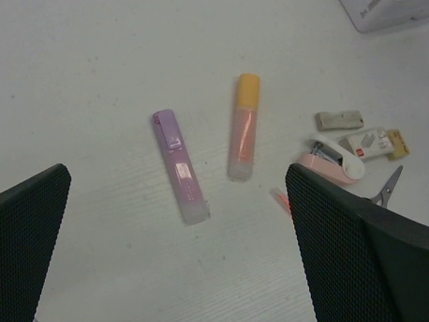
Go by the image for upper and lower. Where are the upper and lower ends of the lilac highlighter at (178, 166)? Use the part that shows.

(161, 111) and (196, 223)

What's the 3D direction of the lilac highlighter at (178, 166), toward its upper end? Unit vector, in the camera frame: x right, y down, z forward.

(-0.32, -0.94, 0.11)

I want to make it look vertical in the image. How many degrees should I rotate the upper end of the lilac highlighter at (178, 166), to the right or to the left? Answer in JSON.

{"turn": "right", "degrees": 18}

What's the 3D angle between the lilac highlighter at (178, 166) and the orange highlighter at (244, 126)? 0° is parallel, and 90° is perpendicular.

27°.

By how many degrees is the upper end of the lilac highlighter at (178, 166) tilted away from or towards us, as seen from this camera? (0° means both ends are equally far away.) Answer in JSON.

{"direction": "away", "degrees": 8}

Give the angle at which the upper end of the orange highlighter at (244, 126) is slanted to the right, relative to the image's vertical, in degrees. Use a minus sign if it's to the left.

6

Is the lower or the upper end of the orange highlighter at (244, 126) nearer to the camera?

The lower end.

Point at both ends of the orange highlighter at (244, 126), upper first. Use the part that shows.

(249, 73) and (239, 178)

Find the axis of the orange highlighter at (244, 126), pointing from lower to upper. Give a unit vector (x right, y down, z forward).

(0.12, -0.96, 0.24)

